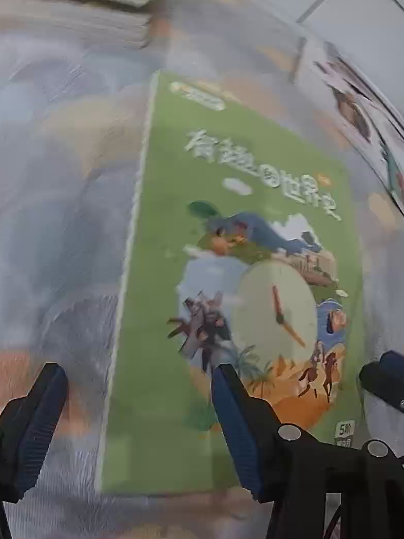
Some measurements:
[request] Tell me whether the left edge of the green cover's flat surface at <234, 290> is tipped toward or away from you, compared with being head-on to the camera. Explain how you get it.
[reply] Normal (right, down, forward): [0.47, -0.27, -0.84]
Result: Toward.
